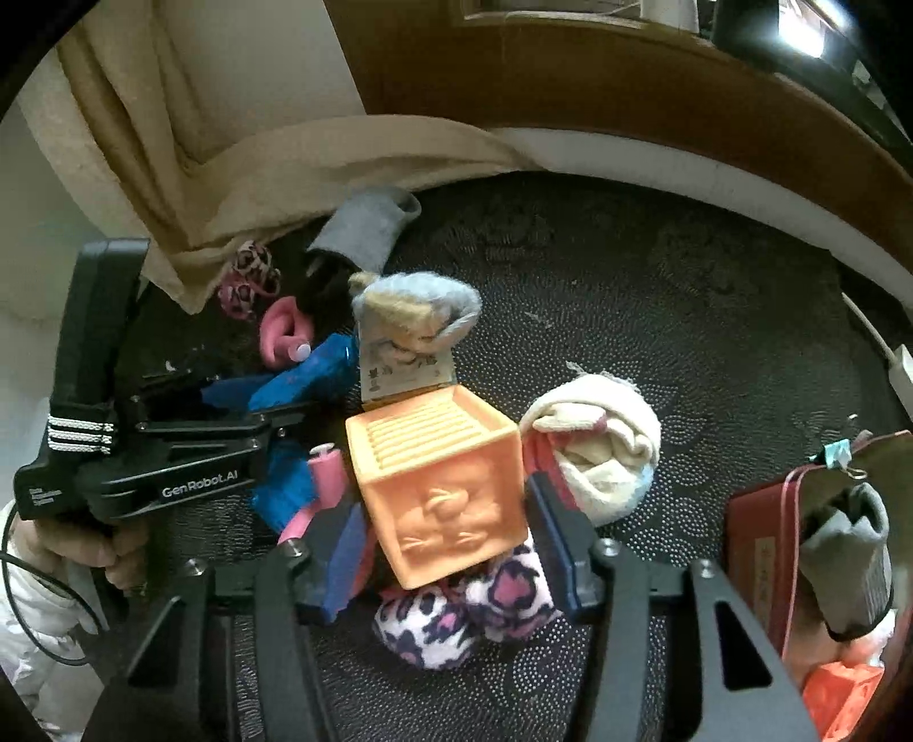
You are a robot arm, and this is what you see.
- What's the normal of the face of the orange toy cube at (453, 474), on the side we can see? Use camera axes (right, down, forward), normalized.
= x=0.27, y=0.08, z=-0.96
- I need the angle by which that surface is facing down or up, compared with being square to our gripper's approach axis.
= 7° up.
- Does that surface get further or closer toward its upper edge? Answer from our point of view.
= Closer.
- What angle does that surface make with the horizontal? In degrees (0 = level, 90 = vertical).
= 41°.
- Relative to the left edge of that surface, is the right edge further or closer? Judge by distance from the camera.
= Further.
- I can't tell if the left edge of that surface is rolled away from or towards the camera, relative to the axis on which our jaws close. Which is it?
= Towards the camera.
